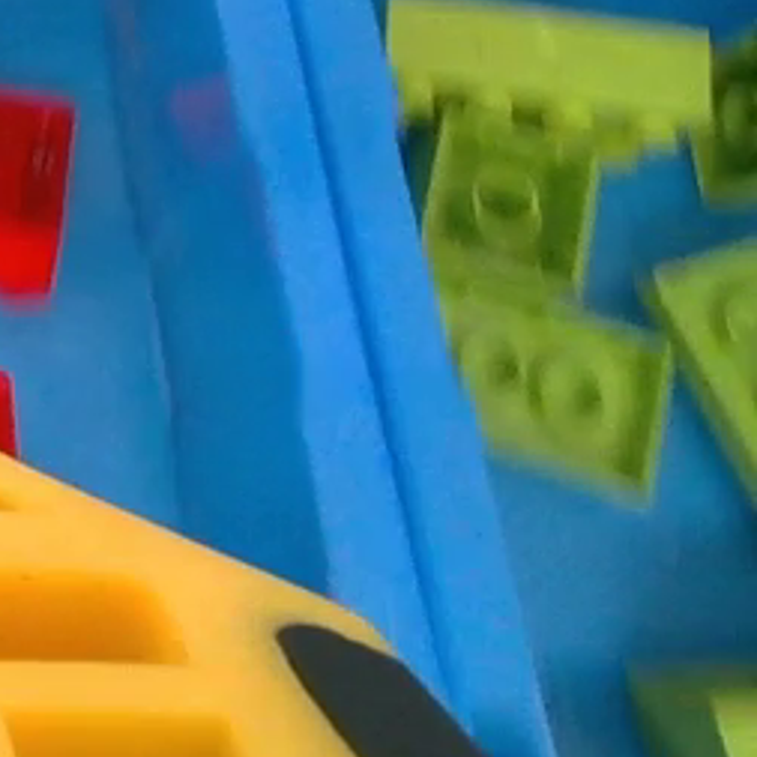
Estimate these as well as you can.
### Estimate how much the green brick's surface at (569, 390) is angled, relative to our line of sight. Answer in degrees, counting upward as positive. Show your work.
Normal (right, down, forward): [0.25, -0.01, -0.97]
Result: 1

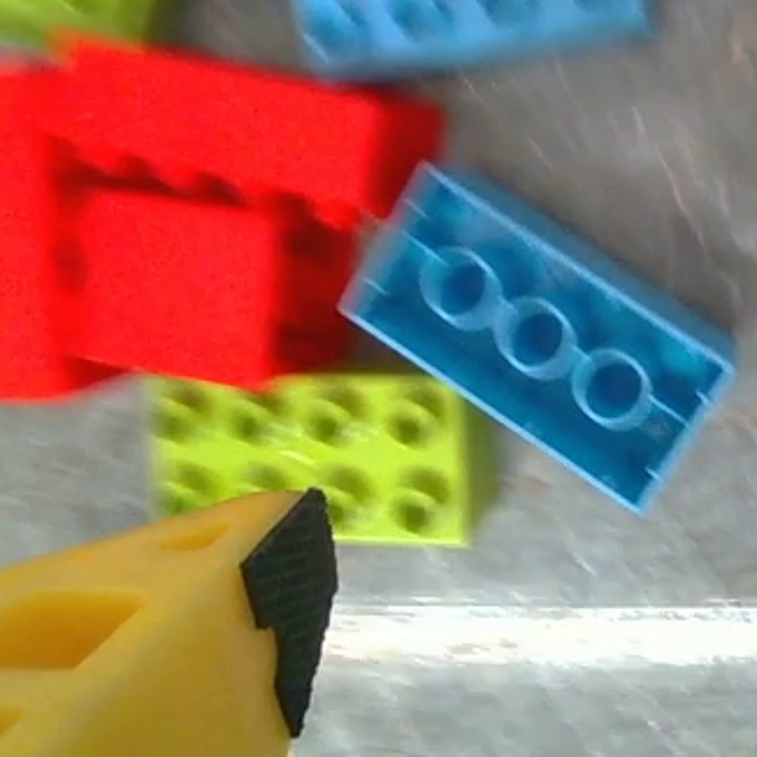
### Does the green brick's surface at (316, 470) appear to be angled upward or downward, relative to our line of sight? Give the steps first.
Normal (right, down, forward): [-0.42, 0.25, -0.87]
Result: Down

